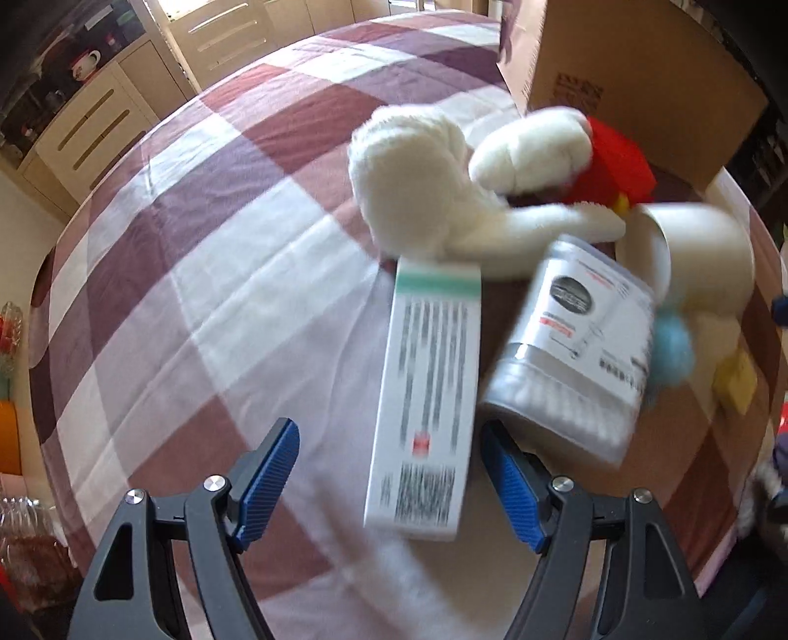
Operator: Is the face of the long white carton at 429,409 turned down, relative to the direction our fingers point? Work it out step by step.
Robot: Normal (right, down, forward): x=-0.09, y=-0.34, z=-0.94
Fingers: x=-0.03, y=-0.20, z=0.98
Result: Nope.
